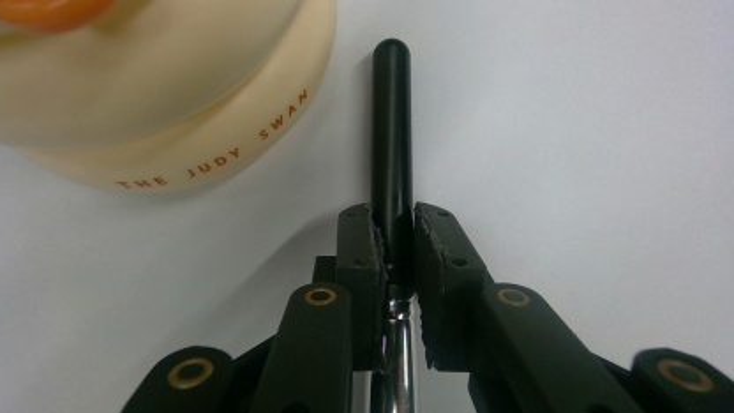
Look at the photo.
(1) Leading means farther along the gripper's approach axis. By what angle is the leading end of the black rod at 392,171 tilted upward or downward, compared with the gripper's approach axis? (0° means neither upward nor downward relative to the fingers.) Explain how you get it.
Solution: Ends: upper 387,39; lower 397,295
Axis, lower to upper (right, down, forward): x=-0.03, y=-0.98, z=0.18
Fingers: x=-0.02, y=-0.29, z=0.96
Result: up by 63°
